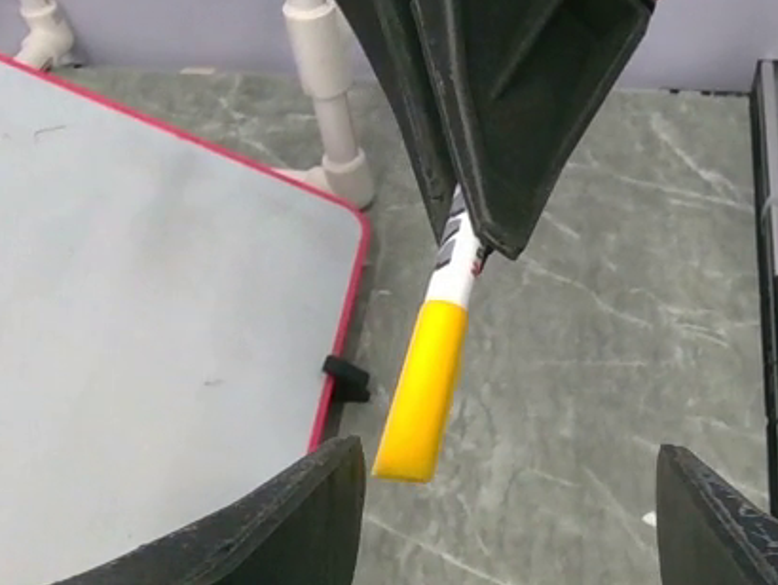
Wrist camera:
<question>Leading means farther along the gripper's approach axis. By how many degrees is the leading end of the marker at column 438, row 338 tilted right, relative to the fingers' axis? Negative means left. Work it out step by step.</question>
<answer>Ends: upper column 476, row 194; lower column 399, row 482
Axis, lower to upper (right, down, forward): x=0.26, y=-0.82, z=0.51
Fingers: x=0.13, y=-0.72, z=0.68
Result: 9</answer>
